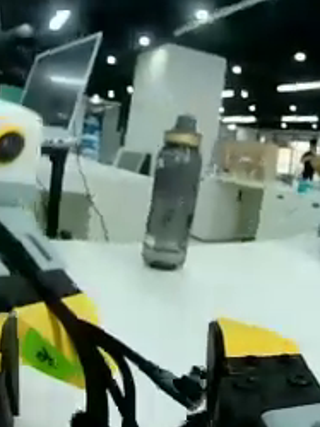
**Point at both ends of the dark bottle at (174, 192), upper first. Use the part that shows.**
(188, 114) and (159, 269)

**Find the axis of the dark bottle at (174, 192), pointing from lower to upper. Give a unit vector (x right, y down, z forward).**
[0.18, -0.97, -0.14]

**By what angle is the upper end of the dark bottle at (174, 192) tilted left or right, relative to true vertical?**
Right by 1°

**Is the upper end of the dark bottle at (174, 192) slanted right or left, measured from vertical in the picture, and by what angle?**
Right by 11°

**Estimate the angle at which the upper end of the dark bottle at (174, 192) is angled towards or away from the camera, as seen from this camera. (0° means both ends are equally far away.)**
Towards the camera by 5°

